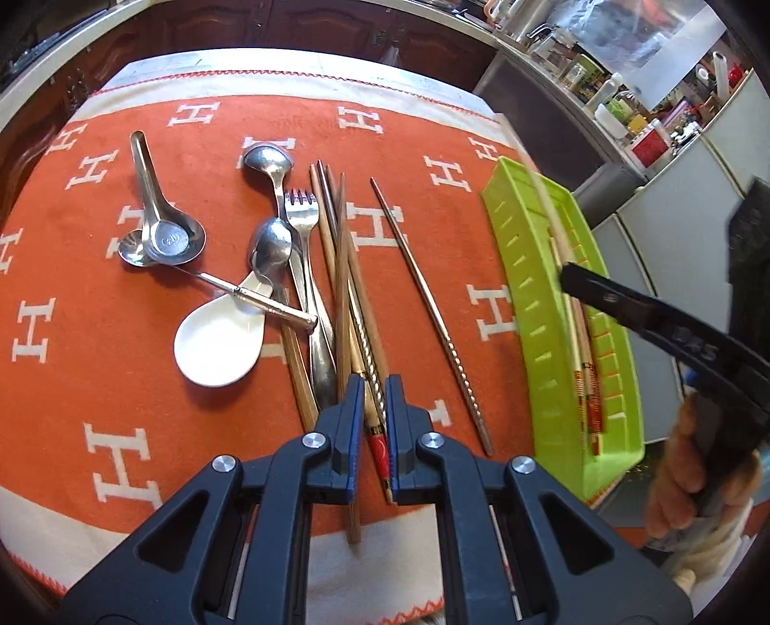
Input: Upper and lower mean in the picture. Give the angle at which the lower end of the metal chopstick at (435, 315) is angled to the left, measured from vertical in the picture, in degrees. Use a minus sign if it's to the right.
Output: -24
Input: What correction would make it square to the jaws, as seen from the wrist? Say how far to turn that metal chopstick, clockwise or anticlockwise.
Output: Turn it 24° clockwise
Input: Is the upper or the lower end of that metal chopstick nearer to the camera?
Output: Lower
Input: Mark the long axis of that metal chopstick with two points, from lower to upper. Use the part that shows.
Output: (491, 455) and (370, 178)
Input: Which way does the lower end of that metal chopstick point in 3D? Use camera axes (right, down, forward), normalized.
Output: [0.35, 0.90, -0.26]
